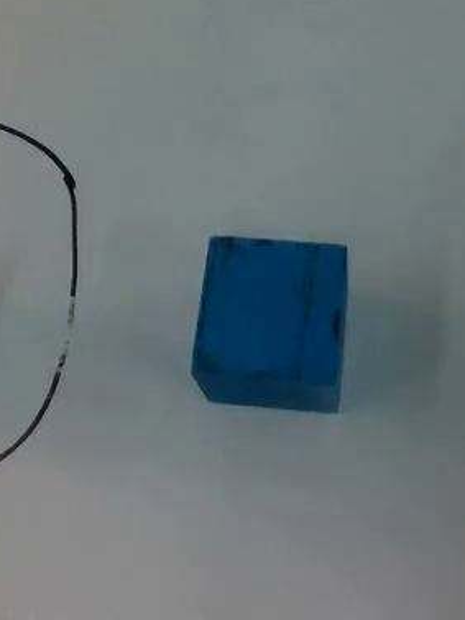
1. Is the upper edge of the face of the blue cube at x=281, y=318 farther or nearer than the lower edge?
farther
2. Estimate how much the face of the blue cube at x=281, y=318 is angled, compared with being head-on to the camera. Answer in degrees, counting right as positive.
-3
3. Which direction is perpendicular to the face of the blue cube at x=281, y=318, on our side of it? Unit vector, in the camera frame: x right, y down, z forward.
x=-0.09, y=-0.32, z=-0.94
